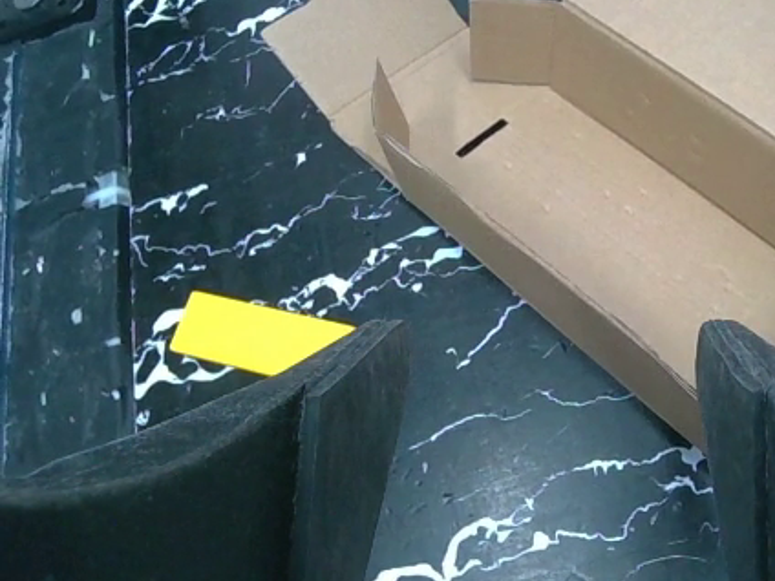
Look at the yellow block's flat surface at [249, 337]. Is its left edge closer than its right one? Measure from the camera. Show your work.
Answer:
Normal (right, down, forward): (-0.41, -0.27, -0.87)
Result: No
